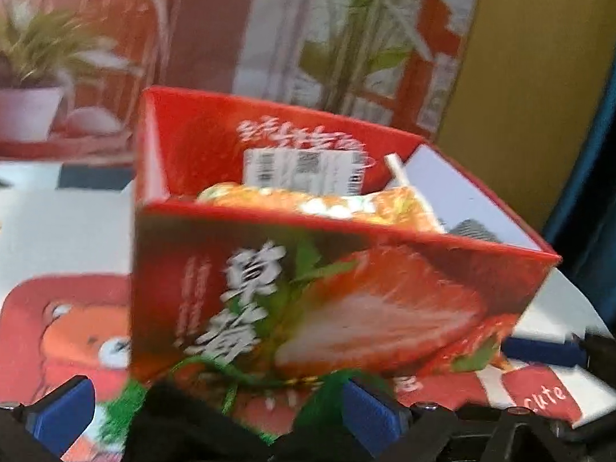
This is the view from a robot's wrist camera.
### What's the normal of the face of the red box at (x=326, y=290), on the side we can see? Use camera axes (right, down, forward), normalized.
[0.28, 0.53, -0.80]

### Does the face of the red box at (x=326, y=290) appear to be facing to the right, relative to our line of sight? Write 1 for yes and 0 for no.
1

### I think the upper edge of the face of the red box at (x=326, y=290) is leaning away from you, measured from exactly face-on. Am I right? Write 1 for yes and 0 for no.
0

